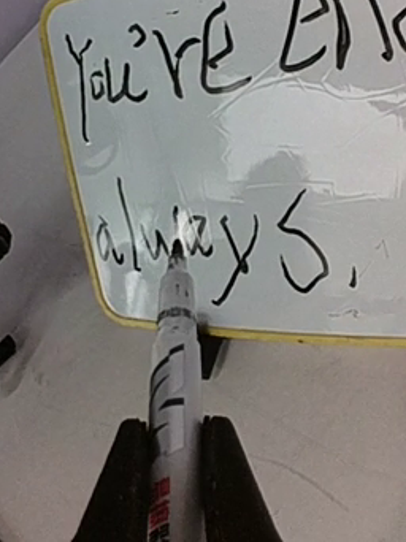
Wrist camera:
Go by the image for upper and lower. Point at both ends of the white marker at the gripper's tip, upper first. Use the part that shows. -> (178, 240) and (173, 541)
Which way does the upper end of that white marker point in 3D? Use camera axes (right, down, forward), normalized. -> [-0.03, -0.62, 0.78]
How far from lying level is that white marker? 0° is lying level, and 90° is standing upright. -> 19°.
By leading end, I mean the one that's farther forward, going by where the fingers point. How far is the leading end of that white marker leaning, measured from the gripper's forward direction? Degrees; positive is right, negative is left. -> 1
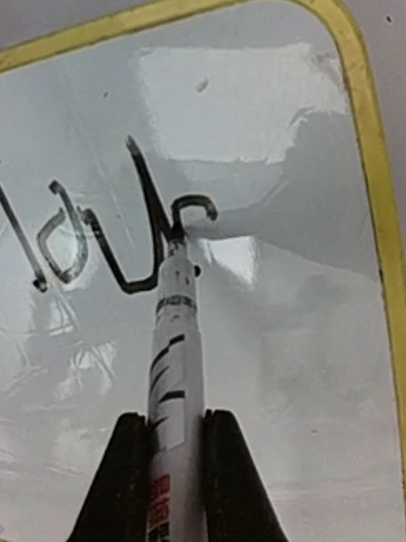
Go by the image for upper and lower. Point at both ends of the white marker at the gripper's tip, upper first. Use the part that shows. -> (175, 240) and (176, 541)
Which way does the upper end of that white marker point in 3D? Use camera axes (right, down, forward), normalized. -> [-0.04, -0.53, 0.84]
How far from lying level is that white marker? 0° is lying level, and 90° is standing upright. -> 26°.
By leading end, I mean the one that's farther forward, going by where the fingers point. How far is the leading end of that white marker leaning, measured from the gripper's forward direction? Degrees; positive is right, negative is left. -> 0
